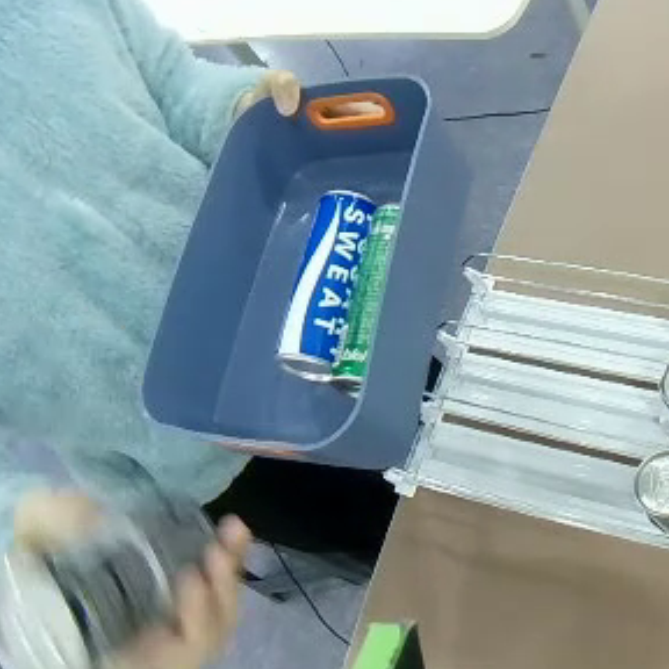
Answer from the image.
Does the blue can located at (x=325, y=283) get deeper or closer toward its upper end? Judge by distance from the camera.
Deeper
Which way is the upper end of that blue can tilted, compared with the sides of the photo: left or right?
Right
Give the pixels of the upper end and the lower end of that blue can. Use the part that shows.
(x=353, y=192) and (x=301, y=376)
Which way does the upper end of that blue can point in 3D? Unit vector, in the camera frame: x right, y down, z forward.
[0.25, -0.95, 0.17]
